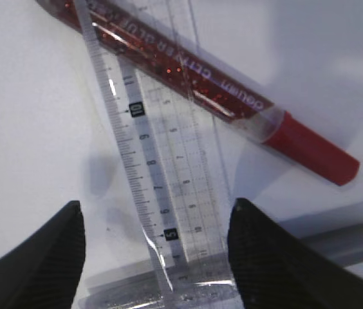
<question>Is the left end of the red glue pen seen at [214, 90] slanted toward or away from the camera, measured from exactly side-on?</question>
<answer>Toward the camera</answer>
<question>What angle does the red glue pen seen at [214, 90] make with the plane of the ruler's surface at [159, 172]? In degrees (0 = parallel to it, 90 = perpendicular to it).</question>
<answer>3°</answer>
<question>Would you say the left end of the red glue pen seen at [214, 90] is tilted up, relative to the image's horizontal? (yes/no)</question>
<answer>Yes</answer>
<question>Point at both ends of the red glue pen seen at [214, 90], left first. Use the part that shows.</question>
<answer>[83, 7] and [354, 177]</answer>
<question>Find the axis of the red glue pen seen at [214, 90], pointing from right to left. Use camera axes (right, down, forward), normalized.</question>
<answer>(-0.84, -0.50, -0.19)</answer>
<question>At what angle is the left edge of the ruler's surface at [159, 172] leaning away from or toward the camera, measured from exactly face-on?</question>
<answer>2° toward the camera</answer>
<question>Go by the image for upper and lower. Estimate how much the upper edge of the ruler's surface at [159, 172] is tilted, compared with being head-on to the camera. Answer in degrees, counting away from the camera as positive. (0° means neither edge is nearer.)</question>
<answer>-22</answer>
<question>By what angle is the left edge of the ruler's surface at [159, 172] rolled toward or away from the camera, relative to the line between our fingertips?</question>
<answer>0°</answer>
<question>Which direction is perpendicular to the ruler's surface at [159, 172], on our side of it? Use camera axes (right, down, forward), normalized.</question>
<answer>(0.09, 0.32, -0.94)</answer>
